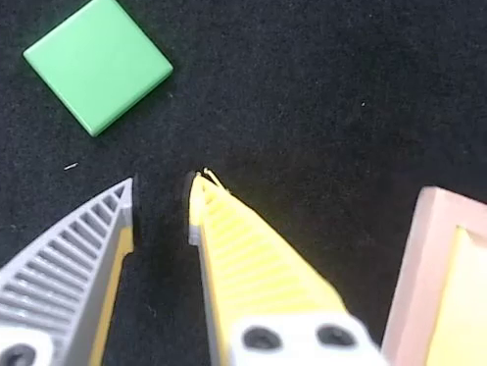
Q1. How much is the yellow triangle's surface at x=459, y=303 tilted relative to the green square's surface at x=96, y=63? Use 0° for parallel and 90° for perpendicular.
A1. 5°

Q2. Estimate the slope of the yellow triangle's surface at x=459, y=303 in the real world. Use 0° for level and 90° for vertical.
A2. 5°

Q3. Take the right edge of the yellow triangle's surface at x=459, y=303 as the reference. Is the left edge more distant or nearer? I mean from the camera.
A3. nearer

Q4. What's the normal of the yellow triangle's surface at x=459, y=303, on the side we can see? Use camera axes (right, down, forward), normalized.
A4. (0.18, -0.02, -0.98)

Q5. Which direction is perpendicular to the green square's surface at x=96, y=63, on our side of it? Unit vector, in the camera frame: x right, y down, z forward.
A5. (0.26, 0.00, -0.96)

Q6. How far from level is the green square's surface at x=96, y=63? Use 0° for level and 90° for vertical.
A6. 0°

